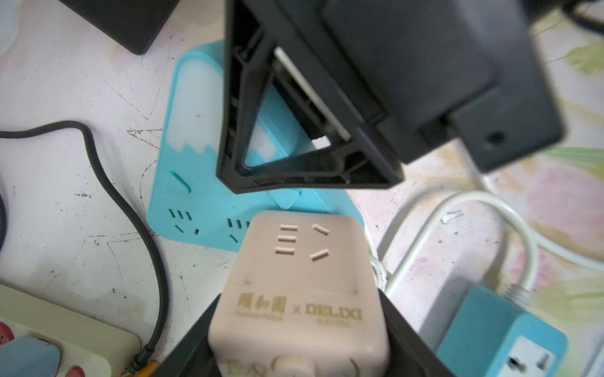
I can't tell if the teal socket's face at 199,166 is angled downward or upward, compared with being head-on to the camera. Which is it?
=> downward
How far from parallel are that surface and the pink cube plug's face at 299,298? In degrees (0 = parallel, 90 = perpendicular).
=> 86 deg
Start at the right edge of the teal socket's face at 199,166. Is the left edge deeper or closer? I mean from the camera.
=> deeper
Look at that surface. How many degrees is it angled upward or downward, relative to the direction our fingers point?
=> downward by 3 deg
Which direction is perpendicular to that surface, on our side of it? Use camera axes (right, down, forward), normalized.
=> x=-0.21, y=0.50, z=-0.84
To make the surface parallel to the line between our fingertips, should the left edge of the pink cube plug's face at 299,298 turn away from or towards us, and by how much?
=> turn it away from us by 2 deg
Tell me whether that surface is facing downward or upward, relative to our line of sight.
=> upward
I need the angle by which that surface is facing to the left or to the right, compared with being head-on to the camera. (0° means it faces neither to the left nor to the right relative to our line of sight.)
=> to the right by 2 deg
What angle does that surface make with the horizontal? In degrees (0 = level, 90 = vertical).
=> 54 deg
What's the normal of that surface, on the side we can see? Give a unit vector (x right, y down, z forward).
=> x=0.04, y=-0.82, z=-0.57
